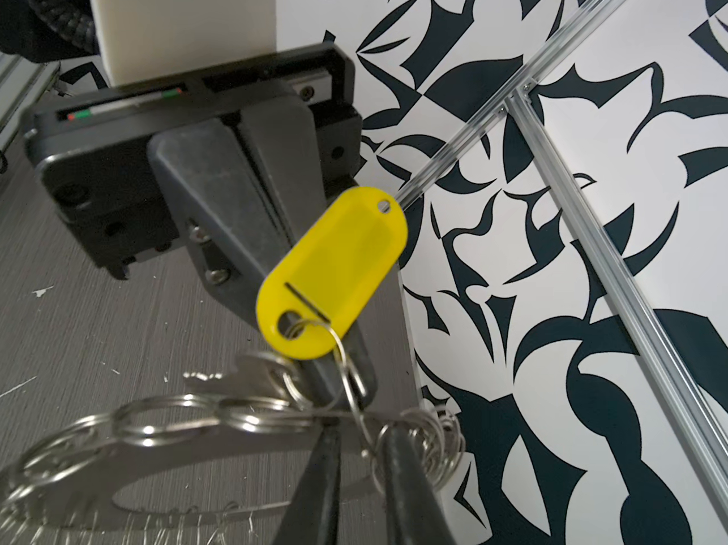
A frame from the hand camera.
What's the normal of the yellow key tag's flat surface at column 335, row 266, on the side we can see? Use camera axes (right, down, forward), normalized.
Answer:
[0.33, -0.22, -0.92]
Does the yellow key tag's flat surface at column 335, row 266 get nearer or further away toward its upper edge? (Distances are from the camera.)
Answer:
Further away
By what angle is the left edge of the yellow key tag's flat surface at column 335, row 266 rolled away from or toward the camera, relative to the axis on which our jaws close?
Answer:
Toward by 19 degrees
